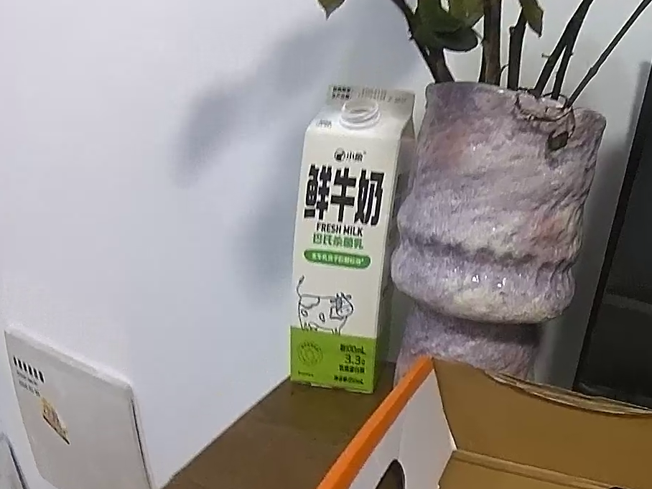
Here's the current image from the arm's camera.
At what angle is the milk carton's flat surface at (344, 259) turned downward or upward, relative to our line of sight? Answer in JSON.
{"direction": "down", "degrees": 14}

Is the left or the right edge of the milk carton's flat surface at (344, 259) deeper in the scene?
Left.

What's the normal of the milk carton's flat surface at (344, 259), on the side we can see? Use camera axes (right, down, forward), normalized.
x=-0.30, y=0.20, z=-0.93

